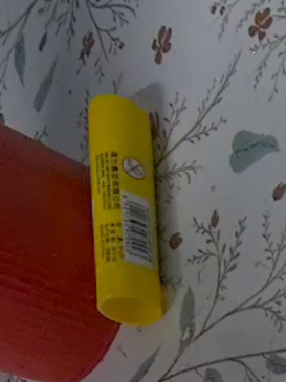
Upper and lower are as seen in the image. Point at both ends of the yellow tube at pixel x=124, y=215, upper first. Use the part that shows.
x=118, y=96 and x=129, y=325
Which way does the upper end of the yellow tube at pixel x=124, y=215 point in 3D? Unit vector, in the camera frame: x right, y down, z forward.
[0.05, -0.82, 0.56]
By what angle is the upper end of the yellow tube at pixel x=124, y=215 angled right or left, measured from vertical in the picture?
3 deg left
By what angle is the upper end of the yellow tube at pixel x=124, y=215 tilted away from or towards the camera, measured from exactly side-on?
33 deg away
